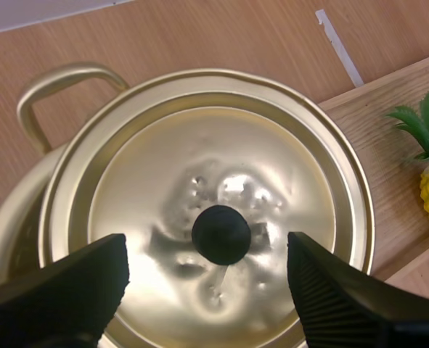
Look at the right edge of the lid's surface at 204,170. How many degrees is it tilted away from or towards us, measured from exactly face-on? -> Away from us by 6°.
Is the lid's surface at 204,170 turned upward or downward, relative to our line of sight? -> Upward.
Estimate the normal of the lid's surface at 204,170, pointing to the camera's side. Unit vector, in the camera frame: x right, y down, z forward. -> [0.13, -0.16, -0.98]
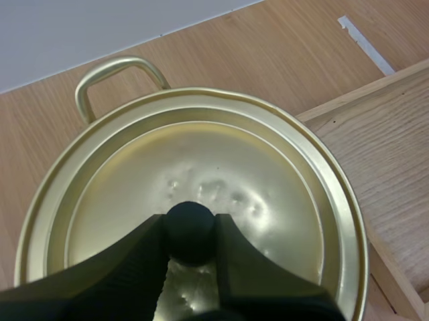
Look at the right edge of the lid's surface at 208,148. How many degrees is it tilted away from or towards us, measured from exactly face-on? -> Towards us by 2°.
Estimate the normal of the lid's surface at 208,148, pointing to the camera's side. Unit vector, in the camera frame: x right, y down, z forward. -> [-0.01, -0.34, -0.94]
